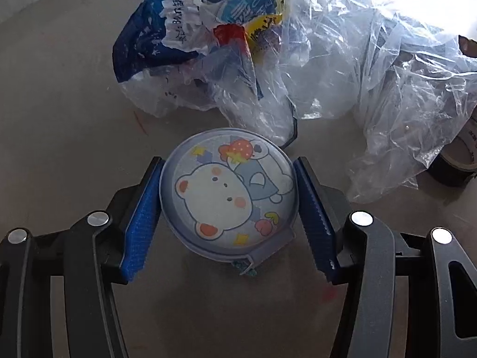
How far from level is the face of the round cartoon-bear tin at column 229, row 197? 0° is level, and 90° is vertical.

11 degrees

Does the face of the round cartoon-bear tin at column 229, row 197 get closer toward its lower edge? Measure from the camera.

yes

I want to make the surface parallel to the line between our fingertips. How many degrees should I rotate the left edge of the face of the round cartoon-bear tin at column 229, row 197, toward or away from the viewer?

turn it 2 degrees away from the viewer

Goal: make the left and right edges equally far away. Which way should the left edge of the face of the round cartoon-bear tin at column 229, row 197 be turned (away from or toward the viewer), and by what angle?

turn it 3 degrees away from the viewer

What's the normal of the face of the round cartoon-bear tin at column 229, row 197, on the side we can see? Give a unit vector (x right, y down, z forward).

[0.08, -0.37, -0.93]

